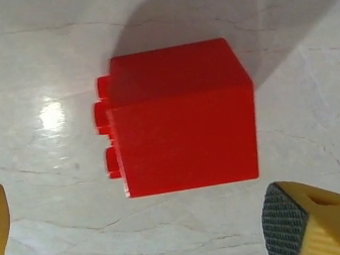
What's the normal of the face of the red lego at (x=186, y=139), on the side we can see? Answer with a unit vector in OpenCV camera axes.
[0.10, 0.52, -0.85]

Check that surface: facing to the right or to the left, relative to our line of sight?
Right

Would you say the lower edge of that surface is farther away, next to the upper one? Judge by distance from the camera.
Yep

